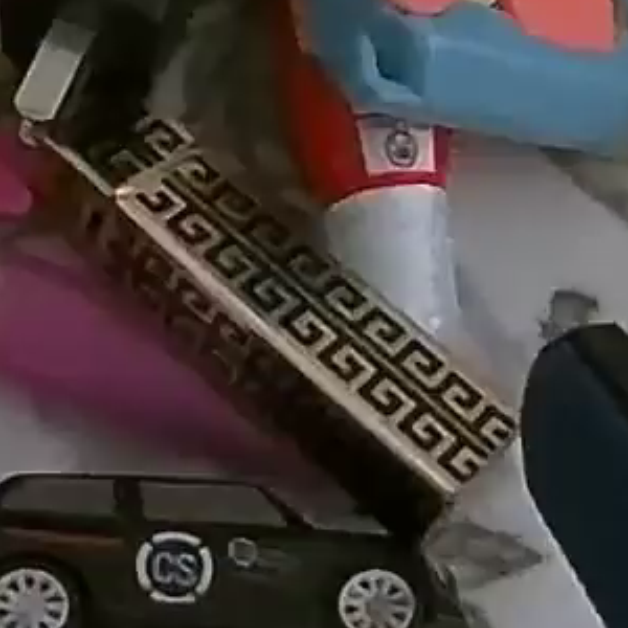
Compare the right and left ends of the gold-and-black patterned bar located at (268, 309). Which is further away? Left
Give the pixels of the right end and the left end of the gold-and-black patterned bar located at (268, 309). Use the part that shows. (473, 488) and (63, 127)
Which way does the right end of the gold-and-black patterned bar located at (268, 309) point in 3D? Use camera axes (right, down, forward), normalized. x=0.74, y=0.64, z=-0.19
